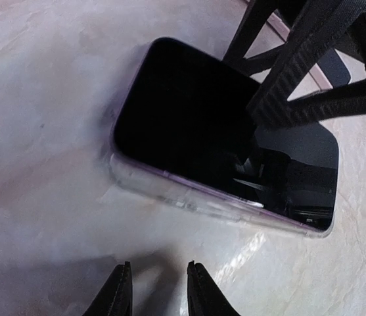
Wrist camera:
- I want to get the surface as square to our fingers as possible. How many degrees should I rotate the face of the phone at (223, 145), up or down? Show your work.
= Normal (right, down, forward): [0.37, -0.20, -0.91]
Fingers: [-0.11, -0.44, 0.89]
Result: Turn it 38° down.
